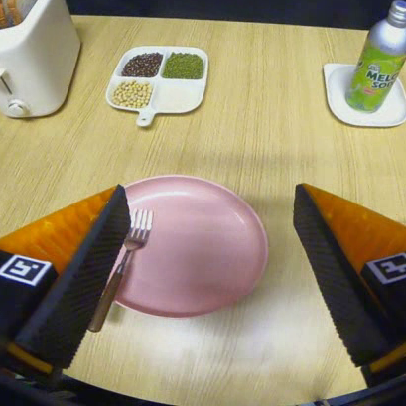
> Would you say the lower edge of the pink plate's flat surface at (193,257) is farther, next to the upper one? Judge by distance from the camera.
No
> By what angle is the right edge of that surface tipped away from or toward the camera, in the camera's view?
Toward by 6 degrees
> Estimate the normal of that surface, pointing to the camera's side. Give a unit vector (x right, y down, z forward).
x=-0.07, y=-0.34, z=-0.94
